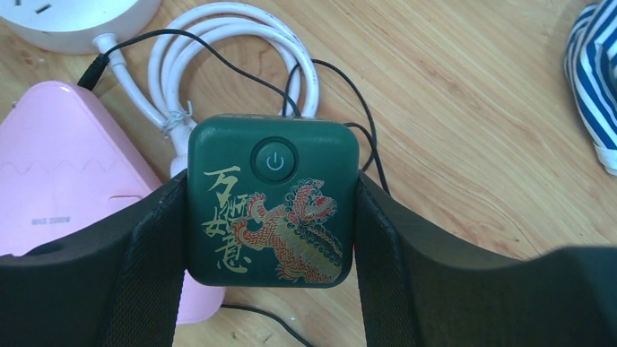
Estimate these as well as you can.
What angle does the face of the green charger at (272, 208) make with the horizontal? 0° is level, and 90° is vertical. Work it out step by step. Normal (right, down, forward): x=0.11, y=0.16, z=-0.98
Up: x=0.22, y=-0.12, z=-0.97
Result: 17°
